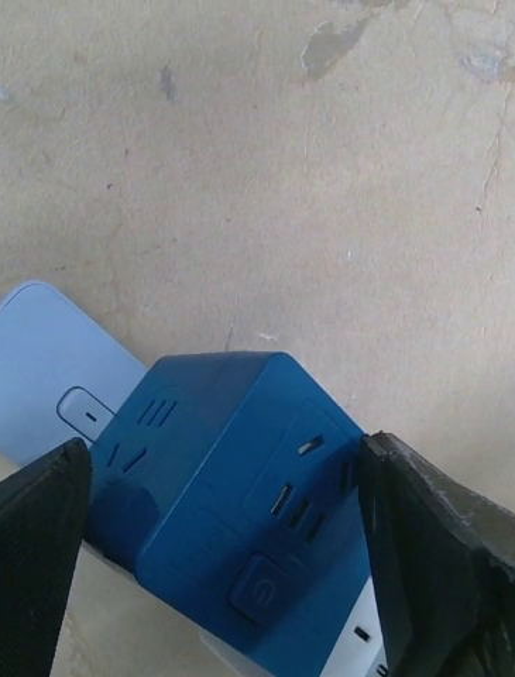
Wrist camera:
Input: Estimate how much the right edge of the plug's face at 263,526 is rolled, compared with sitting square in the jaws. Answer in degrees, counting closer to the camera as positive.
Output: -32
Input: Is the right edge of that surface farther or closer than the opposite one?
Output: farther
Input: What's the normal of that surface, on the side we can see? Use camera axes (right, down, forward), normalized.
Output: x=0.53, y=-0.04, z=-0.85
